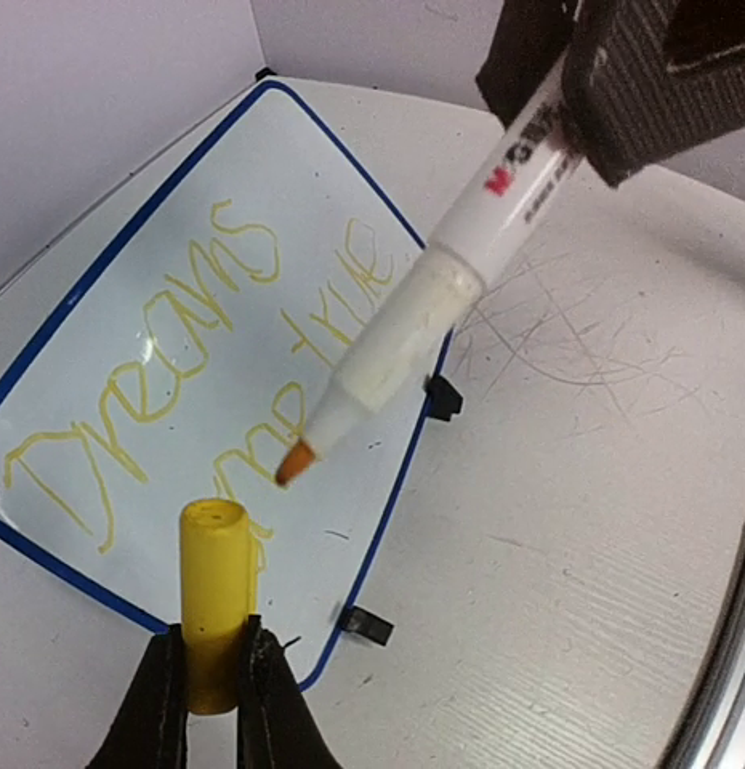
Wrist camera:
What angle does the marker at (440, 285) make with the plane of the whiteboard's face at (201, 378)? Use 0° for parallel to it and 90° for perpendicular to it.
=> 42°
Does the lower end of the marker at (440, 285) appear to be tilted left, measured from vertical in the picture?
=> yes
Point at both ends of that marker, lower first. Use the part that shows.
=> (280, 485) and (585, 72)
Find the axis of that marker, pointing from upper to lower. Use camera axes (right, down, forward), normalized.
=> (-0.62, 0.77, 0.16)
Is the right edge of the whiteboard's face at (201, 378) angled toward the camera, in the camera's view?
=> no
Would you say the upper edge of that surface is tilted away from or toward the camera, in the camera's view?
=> away
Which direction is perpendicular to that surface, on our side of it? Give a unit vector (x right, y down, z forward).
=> (0.76, -0.13, -0.63)
